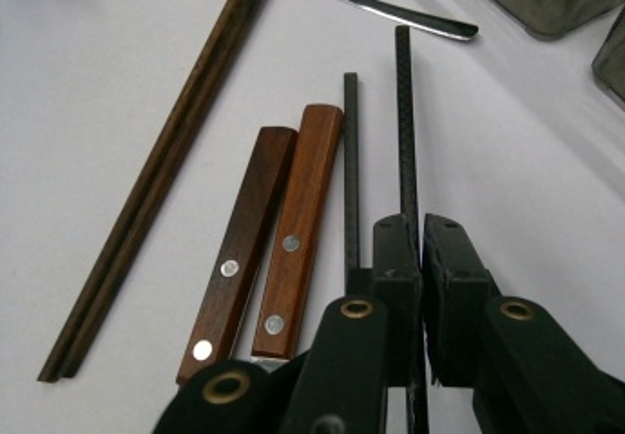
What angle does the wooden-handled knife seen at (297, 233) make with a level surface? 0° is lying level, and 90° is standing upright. 2°
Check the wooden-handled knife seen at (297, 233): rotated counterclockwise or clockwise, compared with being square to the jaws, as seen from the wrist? CW
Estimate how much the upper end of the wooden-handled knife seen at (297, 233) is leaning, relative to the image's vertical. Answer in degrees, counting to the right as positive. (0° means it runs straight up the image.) 12
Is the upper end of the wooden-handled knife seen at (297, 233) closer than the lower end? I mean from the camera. no
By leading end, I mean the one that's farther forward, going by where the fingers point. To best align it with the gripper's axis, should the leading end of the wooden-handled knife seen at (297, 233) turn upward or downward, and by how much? turn it 48° down
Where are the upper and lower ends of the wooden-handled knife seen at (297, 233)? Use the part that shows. (324, 104) and (268, 369)
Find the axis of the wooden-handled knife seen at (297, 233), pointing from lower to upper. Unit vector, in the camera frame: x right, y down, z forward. [0.18, -0.91, 0.39]
